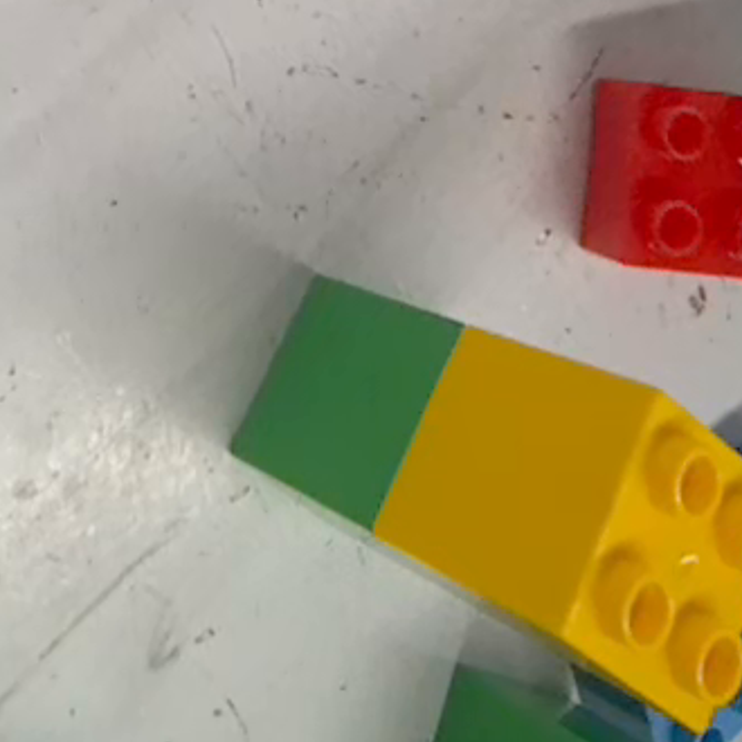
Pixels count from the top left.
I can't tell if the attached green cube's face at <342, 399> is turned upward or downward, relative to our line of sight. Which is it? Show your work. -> Normal (right, down, forward): x=-0.66, y=-0.42, z=-0.62
Result: Up.
